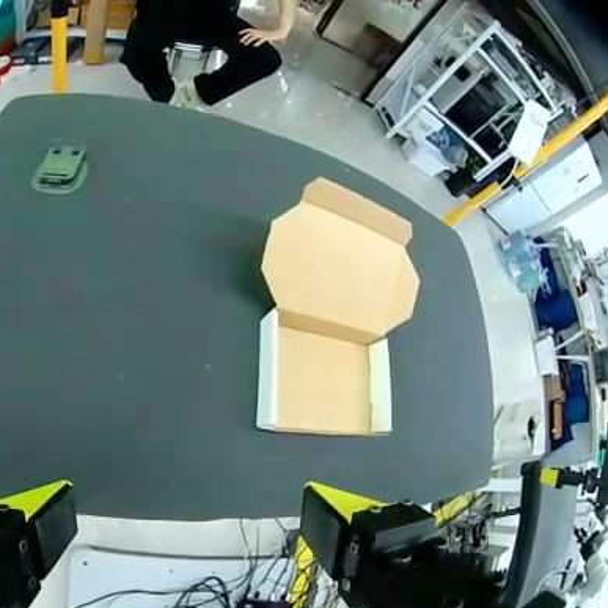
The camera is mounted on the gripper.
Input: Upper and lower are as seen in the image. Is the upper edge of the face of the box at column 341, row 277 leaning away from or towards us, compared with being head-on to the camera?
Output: towards
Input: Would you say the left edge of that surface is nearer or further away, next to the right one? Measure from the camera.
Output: nearer
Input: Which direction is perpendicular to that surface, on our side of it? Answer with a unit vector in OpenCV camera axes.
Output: [0.46, 0.19, -0.87]
